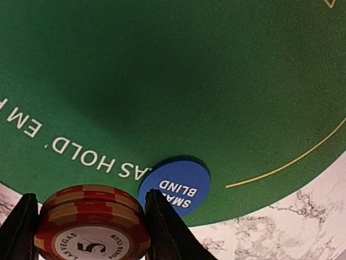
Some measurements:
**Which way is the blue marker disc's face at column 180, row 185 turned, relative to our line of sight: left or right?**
Right.

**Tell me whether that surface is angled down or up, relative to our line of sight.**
Down.

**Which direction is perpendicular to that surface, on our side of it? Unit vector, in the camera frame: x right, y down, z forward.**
(0.28, 0.39, -0.88)

